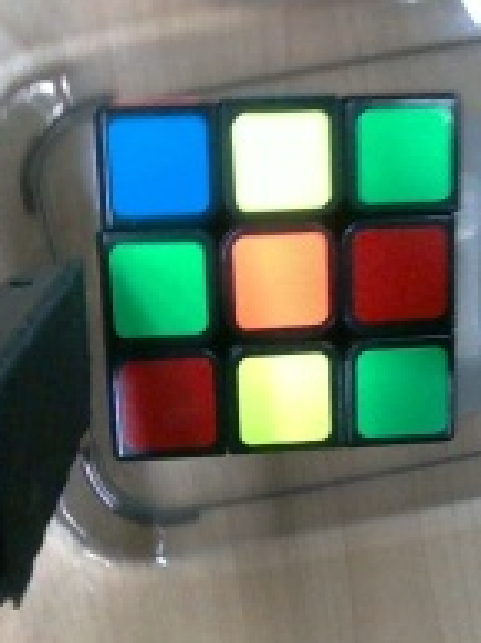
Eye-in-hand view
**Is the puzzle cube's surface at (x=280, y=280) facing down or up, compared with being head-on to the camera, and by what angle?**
Down by 7 degrees

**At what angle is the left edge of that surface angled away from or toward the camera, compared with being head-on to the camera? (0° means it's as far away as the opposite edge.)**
Toward the camera by 3 degrees

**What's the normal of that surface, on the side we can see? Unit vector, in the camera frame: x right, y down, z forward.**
(-0.01, 0.17, -0.98)

